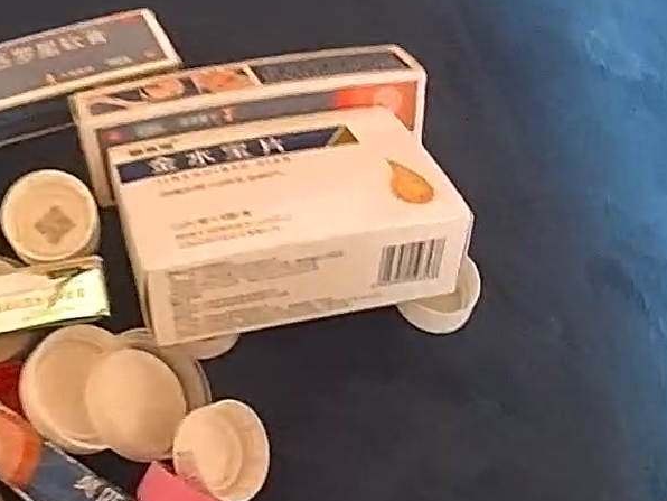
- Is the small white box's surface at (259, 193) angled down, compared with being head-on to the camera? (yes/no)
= No.
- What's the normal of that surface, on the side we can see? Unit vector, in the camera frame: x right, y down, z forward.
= [0.12, -0.69, -0.71]
